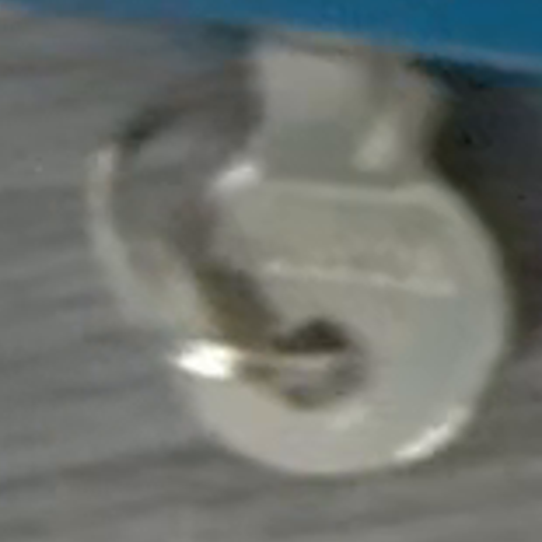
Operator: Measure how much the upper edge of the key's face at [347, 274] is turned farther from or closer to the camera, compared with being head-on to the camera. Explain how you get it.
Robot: Normal (right, down, forward): x=-0.57, y=-0.03, z=-0.82
Result: 2 deg farther.
